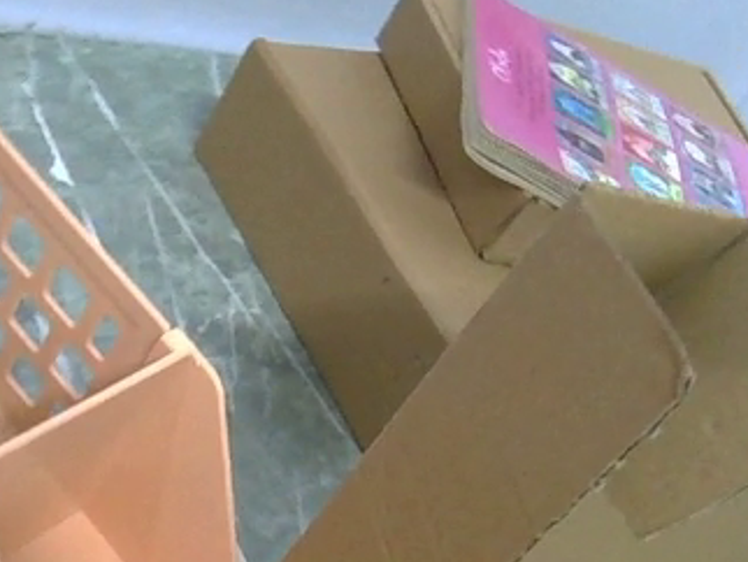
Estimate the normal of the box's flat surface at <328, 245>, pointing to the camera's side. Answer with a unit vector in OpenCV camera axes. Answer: (-0.66, 0.01, -0.75)
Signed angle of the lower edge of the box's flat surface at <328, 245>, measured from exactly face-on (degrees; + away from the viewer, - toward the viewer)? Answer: 0
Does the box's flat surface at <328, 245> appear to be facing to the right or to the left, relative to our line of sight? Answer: left
